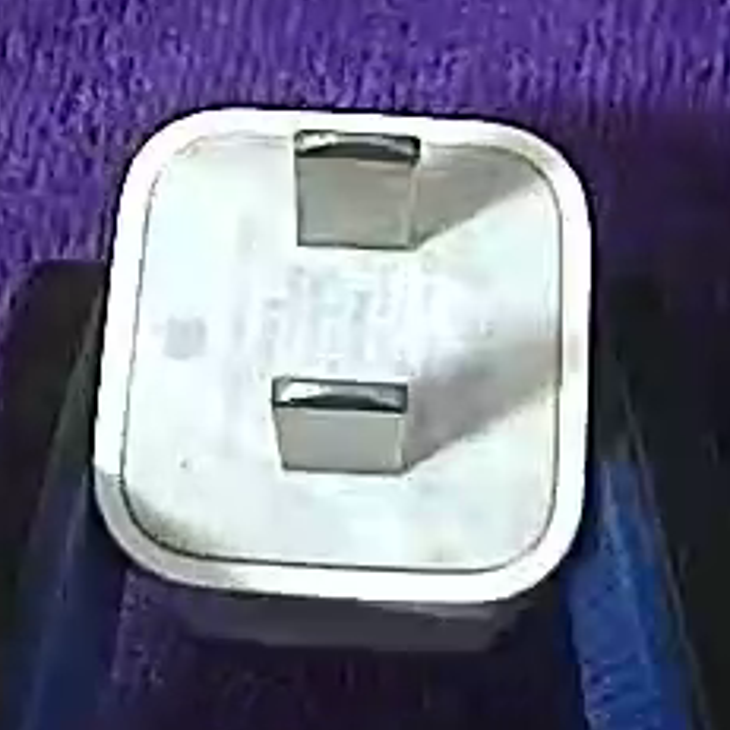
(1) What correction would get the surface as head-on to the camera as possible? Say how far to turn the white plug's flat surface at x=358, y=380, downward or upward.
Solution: turn it downward by 11 degrees
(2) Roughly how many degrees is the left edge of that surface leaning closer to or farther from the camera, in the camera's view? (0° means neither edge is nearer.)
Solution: 0 degrees
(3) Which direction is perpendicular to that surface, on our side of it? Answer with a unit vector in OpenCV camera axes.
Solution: x=0.00, y=-0.20, z=-0.98
